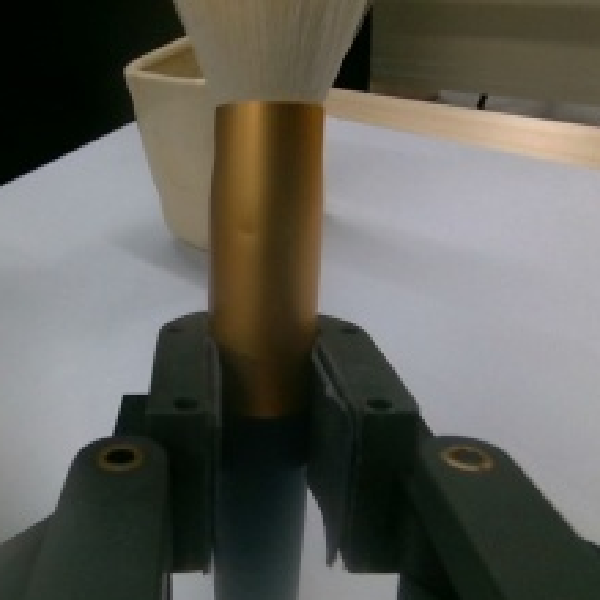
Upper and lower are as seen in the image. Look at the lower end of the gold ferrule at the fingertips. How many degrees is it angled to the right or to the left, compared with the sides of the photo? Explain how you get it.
Ends: lower (262, 417); upper (265, 101)
Result: 0 degrees
